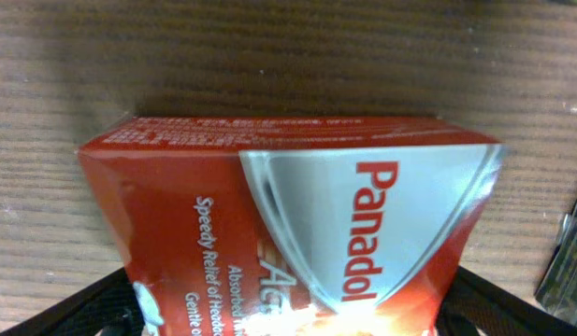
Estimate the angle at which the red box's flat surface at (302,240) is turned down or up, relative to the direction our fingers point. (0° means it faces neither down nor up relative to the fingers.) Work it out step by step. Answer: Normal (right, down, forward): (0.08, 0.34, -0.94)
Fingers: (-0.01, -0.44, 0.90)
Result: 6° up
